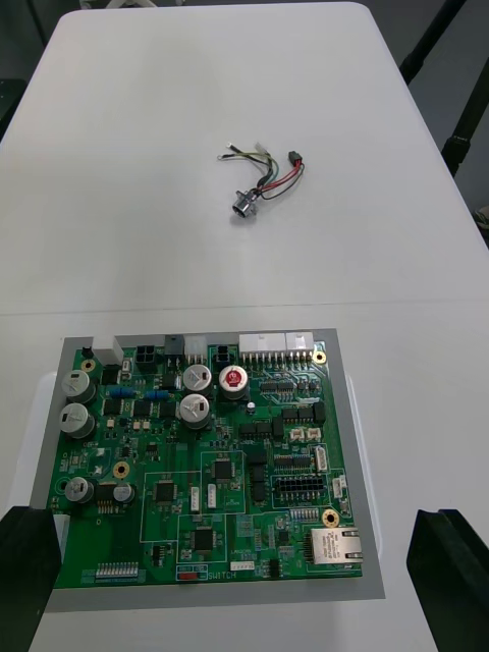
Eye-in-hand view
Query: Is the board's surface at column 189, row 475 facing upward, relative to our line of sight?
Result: Yes
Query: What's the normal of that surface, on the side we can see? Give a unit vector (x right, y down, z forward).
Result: x=0.00, y=-0.49, z=-0.87
